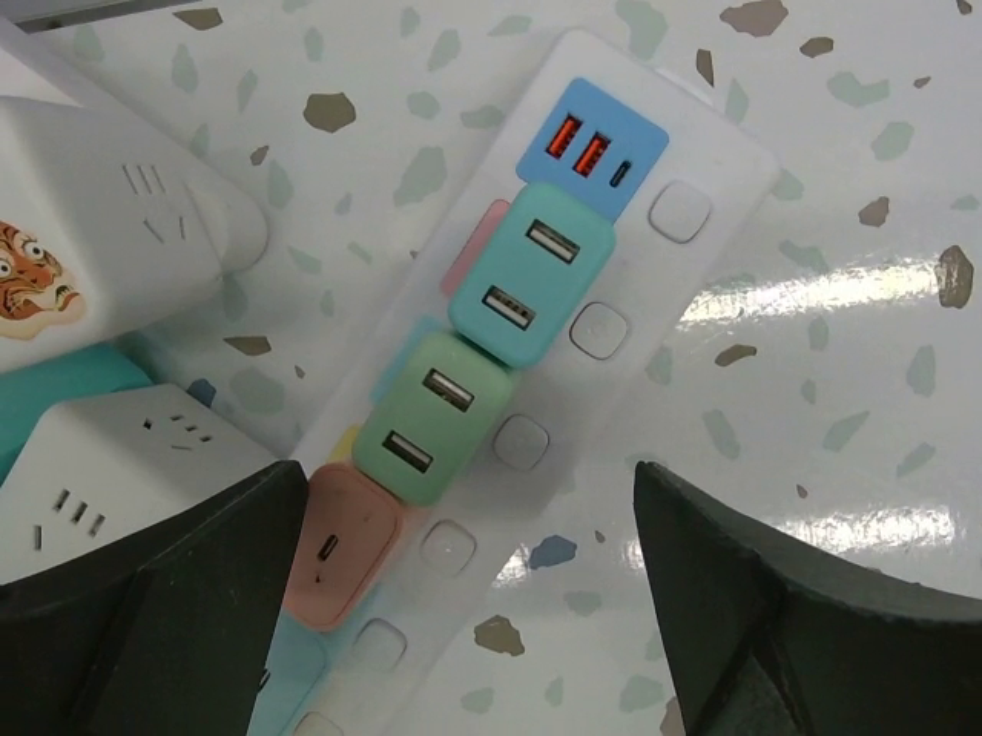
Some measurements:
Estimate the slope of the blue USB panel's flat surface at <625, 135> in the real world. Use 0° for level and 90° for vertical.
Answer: 2 degrees
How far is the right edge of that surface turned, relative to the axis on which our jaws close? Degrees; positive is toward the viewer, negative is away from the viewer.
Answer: 8
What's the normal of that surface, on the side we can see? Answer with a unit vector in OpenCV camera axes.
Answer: [-0.14, 0.08, -0.99]
